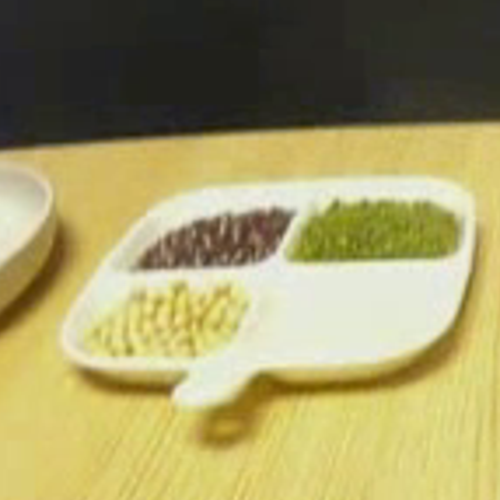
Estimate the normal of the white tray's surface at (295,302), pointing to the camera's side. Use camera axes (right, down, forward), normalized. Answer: (-0.17, -0.88, -0.44)
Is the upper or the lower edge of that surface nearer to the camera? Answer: Lower
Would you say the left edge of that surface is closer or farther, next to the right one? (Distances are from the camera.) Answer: Farther
